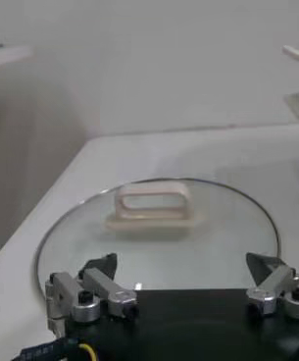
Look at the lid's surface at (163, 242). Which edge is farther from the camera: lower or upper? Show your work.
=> Normal (right, down, forward): (-0.12, -0.87, -0.48)
Result: The upper edge
